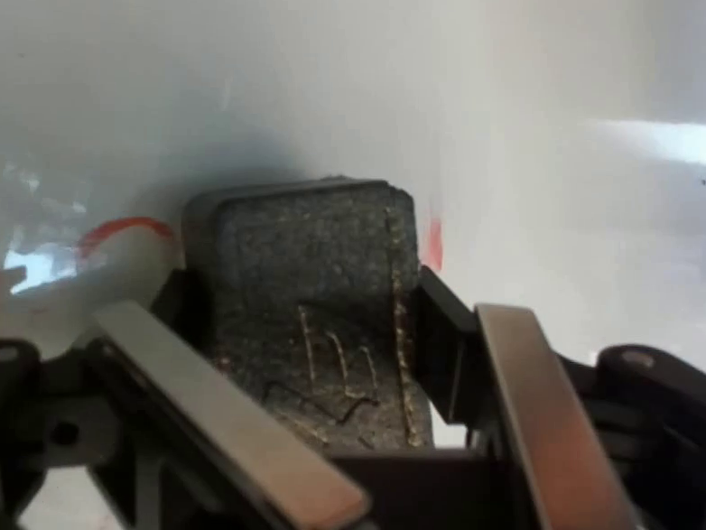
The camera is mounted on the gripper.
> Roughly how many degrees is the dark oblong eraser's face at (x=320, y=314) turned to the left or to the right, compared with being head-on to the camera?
to the right by 22°
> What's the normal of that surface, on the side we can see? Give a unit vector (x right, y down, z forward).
[0.41, 0.00, -0.91]
